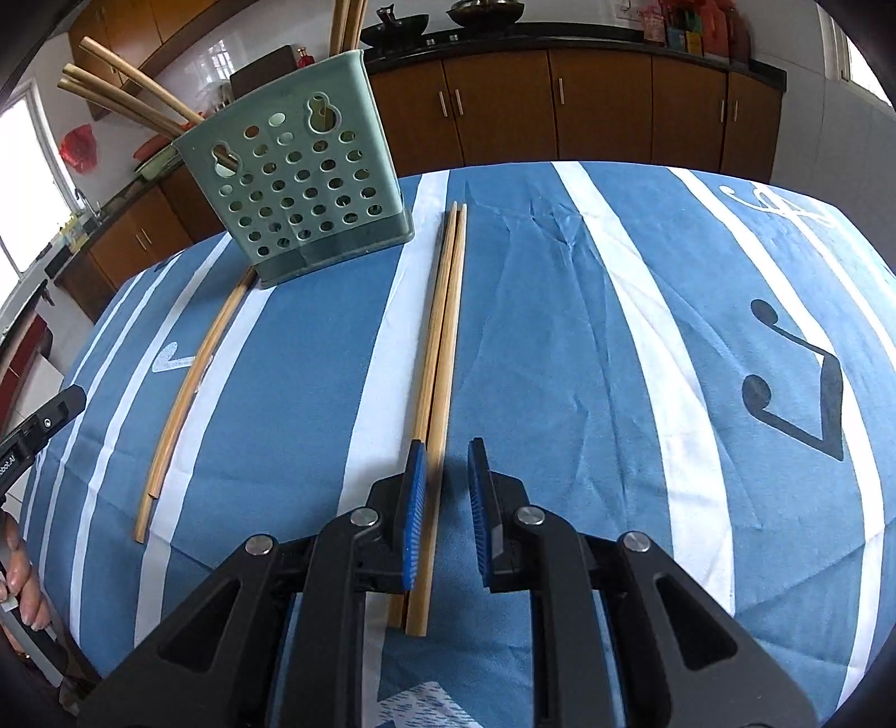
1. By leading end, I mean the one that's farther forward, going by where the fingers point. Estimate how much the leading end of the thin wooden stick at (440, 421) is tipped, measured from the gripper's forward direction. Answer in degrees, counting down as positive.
-39
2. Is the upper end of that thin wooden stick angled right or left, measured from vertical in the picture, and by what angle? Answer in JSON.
{"direction": "right", "degrees": 6}
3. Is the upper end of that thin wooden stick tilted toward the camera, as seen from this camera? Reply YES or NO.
NO
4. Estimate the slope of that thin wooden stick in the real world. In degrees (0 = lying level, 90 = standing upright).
1°
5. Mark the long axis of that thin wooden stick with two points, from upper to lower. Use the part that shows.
(463, 203) and (417, 636)
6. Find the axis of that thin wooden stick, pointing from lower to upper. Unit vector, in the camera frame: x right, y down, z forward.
[0.08, -0.81, 0.58]
